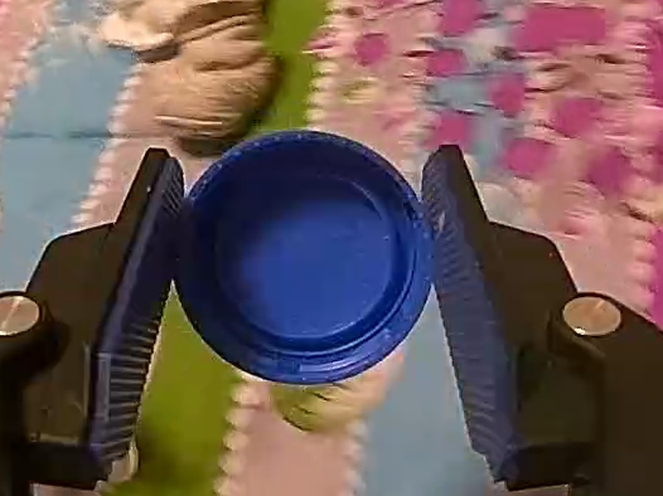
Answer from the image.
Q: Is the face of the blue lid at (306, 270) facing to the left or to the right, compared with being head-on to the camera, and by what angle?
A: 2° left.
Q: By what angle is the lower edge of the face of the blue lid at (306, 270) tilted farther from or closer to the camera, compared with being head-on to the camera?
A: 3° closer.
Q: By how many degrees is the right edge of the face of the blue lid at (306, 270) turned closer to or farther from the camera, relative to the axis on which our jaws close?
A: 2° closer.
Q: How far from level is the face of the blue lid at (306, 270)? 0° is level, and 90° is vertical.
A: 27°.
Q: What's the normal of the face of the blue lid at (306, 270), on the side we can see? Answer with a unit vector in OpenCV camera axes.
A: [0.00, -0.07, -1.00]
